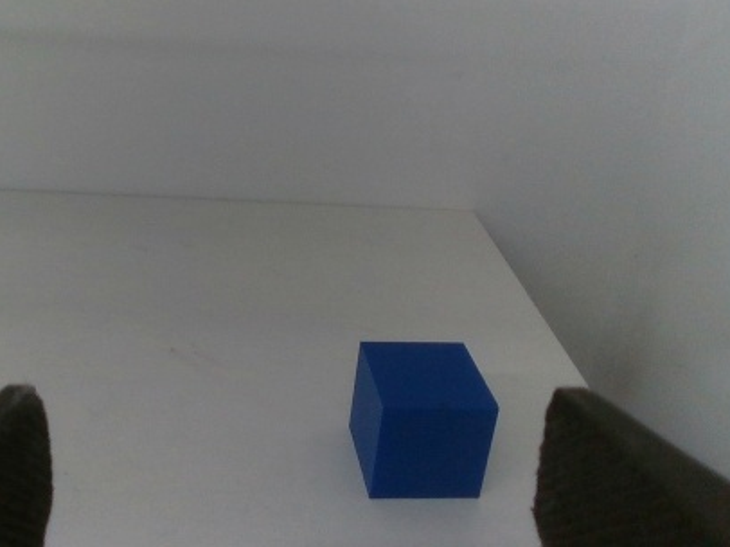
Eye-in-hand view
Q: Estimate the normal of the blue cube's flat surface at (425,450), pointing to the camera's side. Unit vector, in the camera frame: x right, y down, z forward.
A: [0.15, 0.52, -0.84]
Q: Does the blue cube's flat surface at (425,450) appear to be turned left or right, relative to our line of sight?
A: right
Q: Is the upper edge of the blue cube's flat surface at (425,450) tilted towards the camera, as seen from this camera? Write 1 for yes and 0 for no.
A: 1
